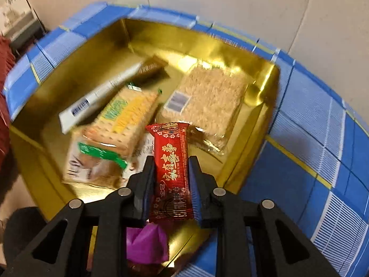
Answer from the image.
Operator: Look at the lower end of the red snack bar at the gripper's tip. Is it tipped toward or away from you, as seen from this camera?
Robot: Toward
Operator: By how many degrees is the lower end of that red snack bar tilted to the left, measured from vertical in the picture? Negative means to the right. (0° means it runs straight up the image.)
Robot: 1
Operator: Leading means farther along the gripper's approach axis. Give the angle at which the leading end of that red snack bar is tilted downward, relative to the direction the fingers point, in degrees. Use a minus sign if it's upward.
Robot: -44
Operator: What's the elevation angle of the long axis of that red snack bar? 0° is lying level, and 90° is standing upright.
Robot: 2°
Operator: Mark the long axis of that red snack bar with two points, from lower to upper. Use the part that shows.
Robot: (170, 221) and (171, 122)
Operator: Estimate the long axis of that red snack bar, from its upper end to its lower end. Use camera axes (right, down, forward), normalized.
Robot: [0.02, 0.92, -0.40]
